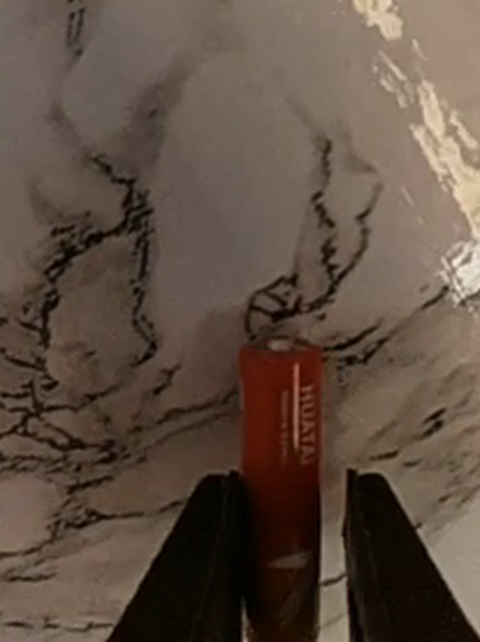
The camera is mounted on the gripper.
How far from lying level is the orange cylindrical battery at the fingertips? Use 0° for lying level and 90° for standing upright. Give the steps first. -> Ends: upper <280, 341>; lower <289, 641>
Axis, lower to upper (right, down, forward): x=-0.03, y=-0.97, z=-0.24
Up: x=-0.01, y=0.45, z=-0.89
Result: 13°
